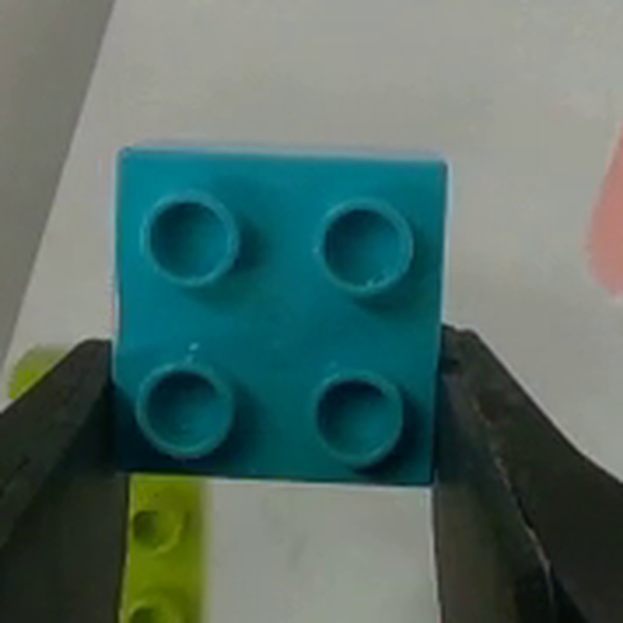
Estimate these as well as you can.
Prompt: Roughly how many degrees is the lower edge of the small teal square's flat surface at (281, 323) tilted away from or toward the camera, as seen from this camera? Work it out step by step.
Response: Normal (right, down, forward): x=0.01, y=0.08, z=-1.00
Result: Away from the camera by 5°.

